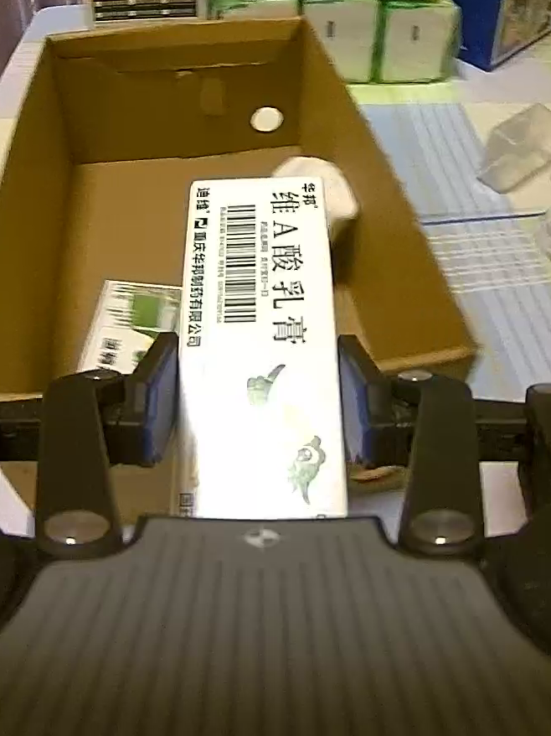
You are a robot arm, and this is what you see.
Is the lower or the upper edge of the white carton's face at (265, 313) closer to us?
Lower
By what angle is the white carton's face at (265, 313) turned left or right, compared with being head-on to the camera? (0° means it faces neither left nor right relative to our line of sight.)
Left by 5 degrees
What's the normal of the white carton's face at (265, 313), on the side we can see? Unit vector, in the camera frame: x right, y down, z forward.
(-0.06, -0.40, -0.92)
